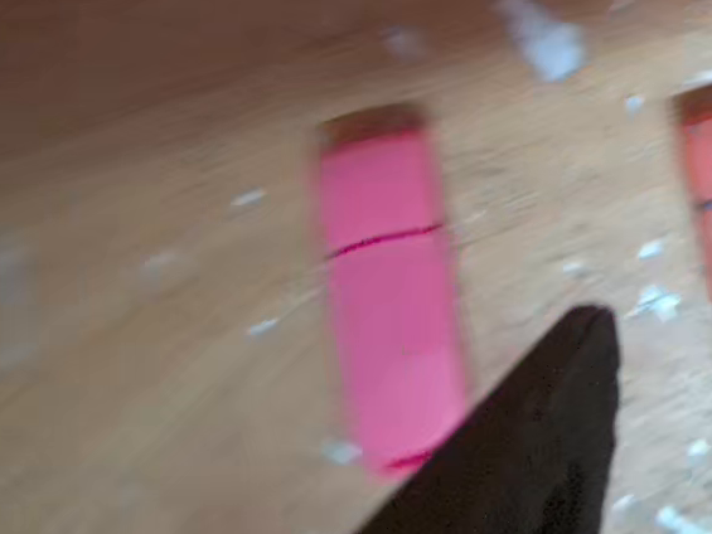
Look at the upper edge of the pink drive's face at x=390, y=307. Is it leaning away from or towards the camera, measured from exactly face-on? Towards the camera
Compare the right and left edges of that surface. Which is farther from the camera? The left edge
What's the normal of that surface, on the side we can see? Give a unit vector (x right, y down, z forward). (-0.28, 0.30, -0.91)
